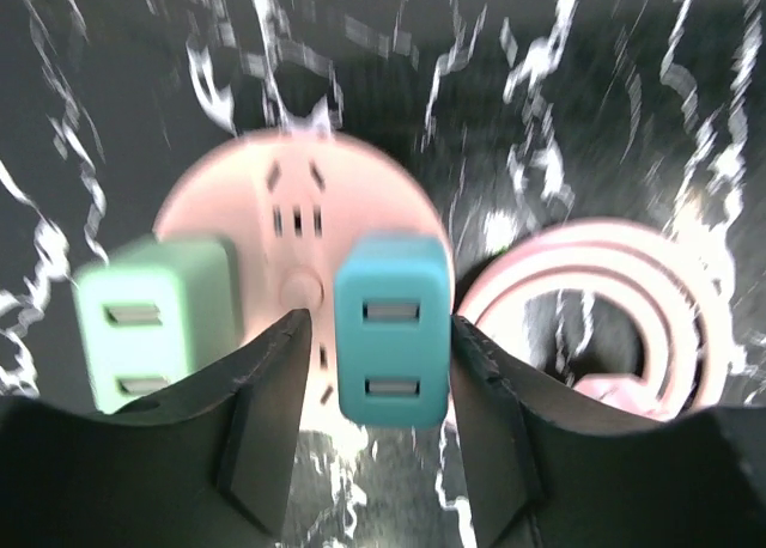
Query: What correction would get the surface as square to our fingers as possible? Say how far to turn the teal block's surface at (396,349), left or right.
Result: turn it right by 4 degrees
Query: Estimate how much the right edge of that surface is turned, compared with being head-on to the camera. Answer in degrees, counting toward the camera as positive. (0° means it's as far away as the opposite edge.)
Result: 2
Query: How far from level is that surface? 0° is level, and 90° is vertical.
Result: 5 degrees
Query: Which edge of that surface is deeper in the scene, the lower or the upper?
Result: the lower edge
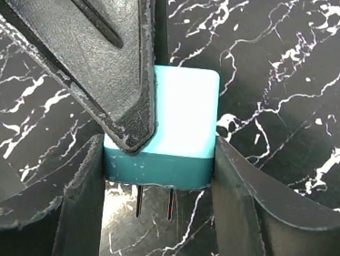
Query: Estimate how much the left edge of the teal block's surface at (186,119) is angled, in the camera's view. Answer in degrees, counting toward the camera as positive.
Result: 6
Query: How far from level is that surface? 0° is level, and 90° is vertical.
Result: 23 degrees
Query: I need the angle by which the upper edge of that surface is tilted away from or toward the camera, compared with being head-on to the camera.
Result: away from the camera by 2 degrees
